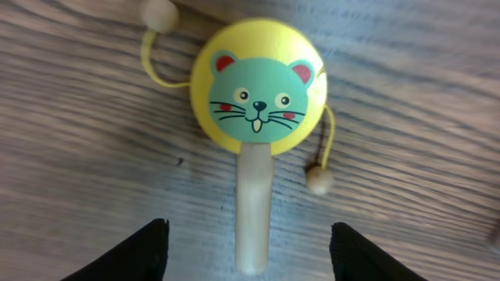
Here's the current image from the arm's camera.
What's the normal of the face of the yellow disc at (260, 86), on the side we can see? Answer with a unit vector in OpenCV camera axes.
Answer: x=0.00, y=0.25, z=-0.97
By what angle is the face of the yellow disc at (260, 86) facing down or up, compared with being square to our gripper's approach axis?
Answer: 11 degrees up
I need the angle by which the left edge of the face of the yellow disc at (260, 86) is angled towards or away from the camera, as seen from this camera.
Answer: 2 degrees towards the camera
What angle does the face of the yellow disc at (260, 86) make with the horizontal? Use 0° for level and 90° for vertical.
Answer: 4 degrees
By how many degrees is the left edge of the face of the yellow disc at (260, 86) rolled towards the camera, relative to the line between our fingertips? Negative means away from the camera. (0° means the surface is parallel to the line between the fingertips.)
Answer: 0
